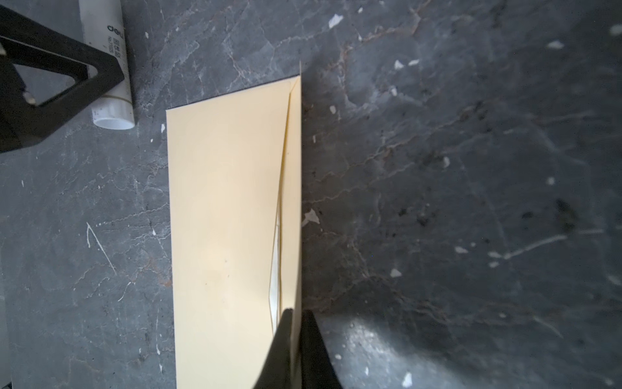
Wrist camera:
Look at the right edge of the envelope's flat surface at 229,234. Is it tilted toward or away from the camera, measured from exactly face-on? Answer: Toward.
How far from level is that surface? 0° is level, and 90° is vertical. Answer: 1 deg.
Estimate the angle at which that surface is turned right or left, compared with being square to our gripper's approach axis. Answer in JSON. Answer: {"direction": "left", "degrees": 30}
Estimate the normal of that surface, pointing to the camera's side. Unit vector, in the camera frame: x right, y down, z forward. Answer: x=-0.41, y=0.04, z=-0.91
